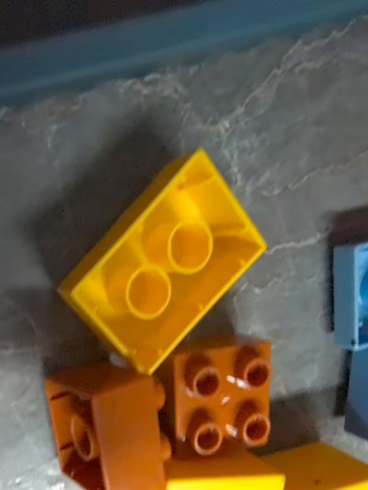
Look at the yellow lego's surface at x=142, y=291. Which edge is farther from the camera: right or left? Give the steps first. Normal (right, down, forward): [0.46, -0.07, -0.89]
Result: The right edge
